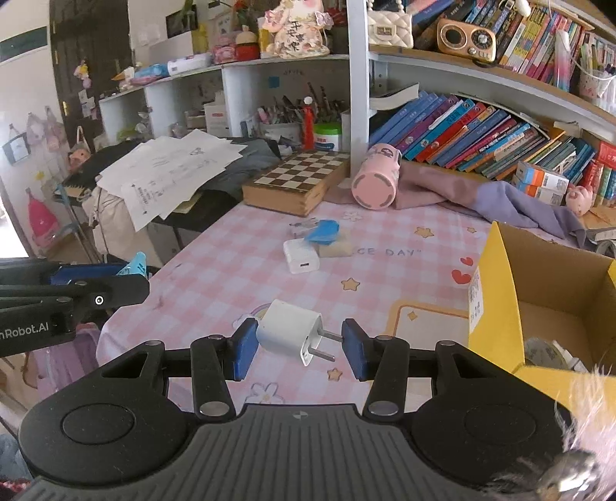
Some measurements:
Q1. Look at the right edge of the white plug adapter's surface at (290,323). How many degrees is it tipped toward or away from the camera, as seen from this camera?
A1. 8° toward

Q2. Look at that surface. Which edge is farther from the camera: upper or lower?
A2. Upper

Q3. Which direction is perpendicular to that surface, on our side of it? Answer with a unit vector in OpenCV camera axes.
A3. (-0.07, -0.68, -0.73)

